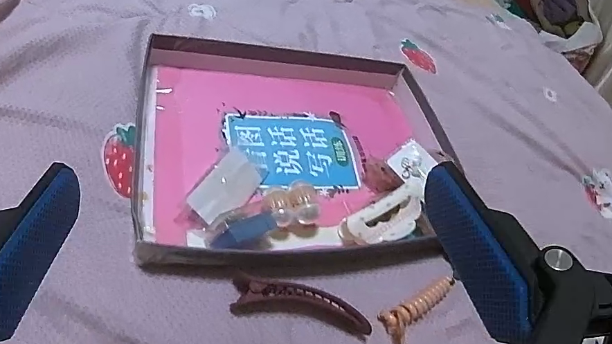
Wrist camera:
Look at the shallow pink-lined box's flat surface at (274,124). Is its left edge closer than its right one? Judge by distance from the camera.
yes

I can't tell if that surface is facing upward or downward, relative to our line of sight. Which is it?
upward

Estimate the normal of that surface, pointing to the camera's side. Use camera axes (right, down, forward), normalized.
x=0.33, y=-0.58, z=-0.75

